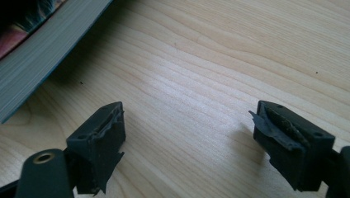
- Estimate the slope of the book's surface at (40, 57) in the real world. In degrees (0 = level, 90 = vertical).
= 87°
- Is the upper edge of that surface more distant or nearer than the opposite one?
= nearer
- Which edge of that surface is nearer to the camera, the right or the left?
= left
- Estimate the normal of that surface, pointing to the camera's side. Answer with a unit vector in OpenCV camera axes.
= [0.94, 0.28, -0.20]
